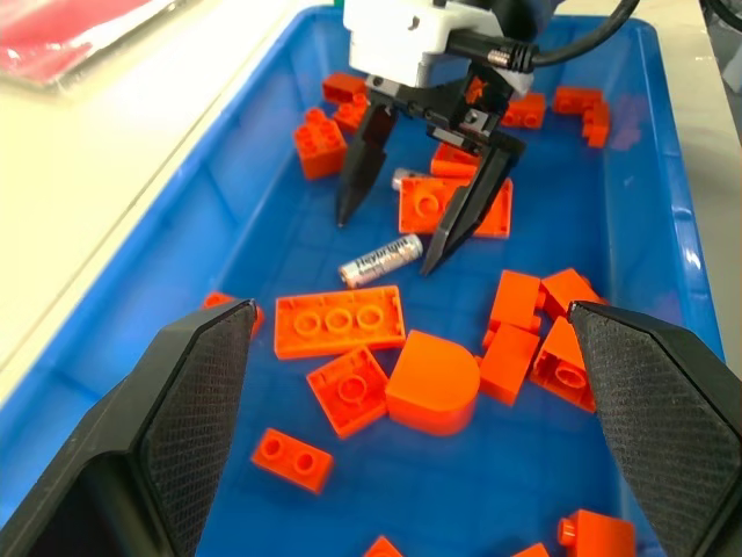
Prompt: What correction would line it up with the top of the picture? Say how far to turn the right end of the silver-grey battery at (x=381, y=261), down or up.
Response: Turn it 27 degrees down

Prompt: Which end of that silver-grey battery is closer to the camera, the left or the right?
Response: Left

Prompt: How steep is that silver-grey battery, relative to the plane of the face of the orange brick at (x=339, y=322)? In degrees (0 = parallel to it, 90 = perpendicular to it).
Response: 4 degrees

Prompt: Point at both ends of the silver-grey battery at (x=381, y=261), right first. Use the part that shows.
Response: (x=420, y=240) and (x=343, y=281)

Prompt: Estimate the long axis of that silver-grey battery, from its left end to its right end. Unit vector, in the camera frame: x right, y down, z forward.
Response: [0.85, -0.45, 0.27]

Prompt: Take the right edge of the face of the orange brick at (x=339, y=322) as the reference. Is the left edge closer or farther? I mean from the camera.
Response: Farther

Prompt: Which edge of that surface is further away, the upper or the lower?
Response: Upper

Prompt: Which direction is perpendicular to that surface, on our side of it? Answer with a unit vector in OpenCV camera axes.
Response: [-0.10, -0.54, -0.84]

